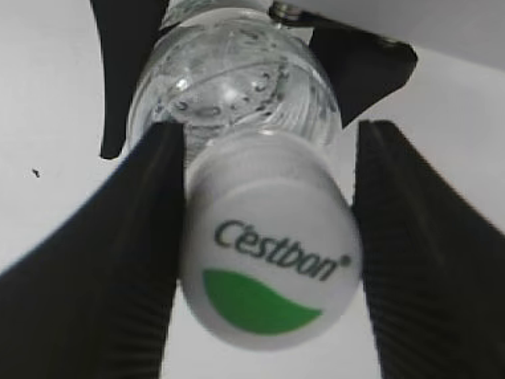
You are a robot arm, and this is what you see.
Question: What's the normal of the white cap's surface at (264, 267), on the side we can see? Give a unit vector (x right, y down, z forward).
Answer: (0.02, 0.38, -0.92)

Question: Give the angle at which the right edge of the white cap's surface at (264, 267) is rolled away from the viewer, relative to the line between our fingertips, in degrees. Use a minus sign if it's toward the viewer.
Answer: 2

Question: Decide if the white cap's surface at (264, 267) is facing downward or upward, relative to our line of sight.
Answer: Down

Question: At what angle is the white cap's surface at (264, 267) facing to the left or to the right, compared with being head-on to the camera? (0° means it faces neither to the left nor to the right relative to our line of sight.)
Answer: 2 degrees right

